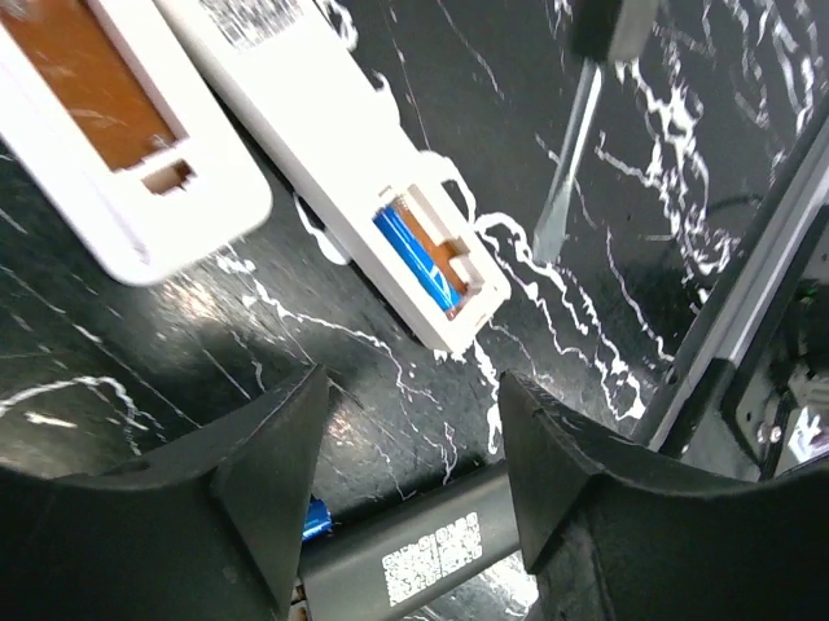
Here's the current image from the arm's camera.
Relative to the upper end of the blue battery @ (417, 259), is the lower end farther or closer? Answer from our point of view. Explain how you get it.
Ends: lower (454, 307); upper (380, 211)
Axis, upper to lower (right, down, forward): x=0.59, y=0.74, z=0.33
Result: Farther.

